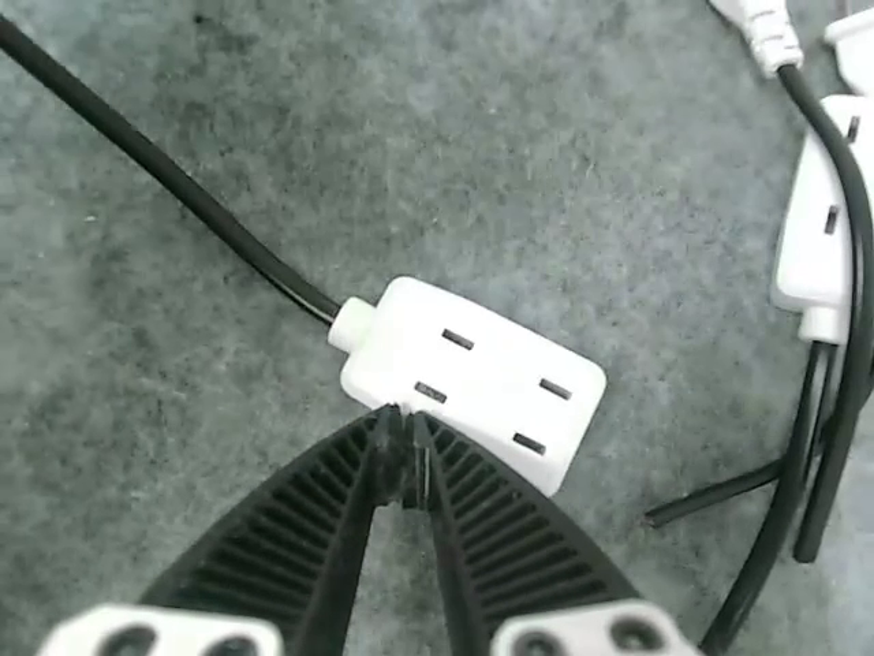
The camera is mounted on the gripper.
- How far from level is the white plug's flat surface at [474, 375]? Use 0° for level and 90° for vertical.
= 10 degrees
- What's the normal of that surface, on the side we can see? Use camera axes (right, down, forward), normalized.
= x=-0.03, y=-0.06, z=-1.00
